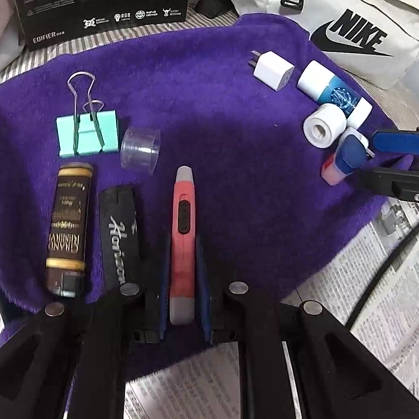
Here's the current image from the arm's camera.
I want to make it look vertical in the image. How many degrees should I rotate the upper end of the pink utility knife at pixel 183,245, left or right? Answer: Turn it 2° left.
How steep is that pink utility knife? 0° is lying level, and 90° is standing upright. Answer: 4°.
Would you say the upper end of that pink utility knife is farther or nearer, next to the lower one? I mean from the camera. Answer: Farther.
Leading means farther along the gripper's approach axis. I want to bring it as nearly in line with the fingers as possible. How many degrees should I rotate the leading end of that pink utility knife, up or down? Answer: Turn it 43° down.
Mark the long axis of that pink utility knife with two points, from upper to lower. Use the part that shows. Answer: 185,166 and 181,324
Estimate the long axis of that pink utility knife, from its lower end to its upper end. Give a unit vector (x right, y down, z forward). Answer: (-0.03, -0.91, 0.42)
